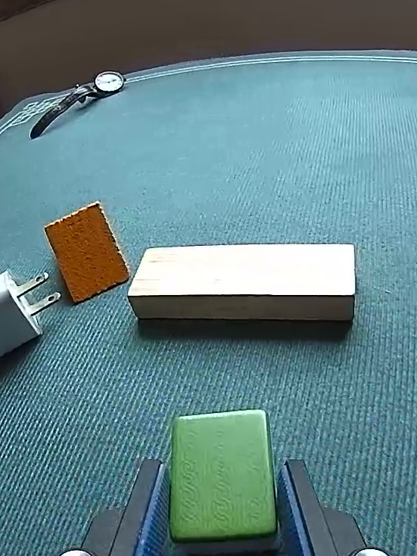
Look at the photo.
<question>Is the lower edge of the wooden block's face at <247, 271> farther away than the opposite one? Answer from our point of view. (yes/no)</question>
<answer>no</answer>
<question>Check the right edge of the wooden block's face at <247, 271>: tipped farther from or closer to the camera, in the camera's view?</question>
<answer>closer to the camera</answer>
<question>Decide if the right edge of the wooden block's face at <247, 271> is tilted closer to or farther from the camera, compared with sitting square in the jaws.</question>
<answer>closer to the camera</answer>
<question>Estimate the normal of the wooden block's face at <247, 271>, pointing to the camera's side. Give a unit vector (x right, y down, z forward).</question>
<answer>x=-0.21, y=-0.72, z=-0.66</answer>
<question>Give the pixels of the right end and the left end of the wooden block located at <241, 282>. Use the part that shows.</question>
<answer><355, 282> and <127, 284></answer>
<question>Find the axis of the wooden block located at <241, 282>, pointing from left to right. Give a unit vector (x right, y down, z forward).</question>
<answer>x=0.96, y=-0.01, z=-0.28</answer>
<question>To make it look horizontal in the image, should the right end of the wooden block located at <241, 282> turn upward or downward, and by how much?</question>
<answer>0°</answer>
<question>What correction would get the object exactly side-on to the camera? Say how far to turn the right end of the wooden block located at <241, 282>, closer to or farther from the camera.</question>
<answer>turn it 13° farther from the camera</answer>
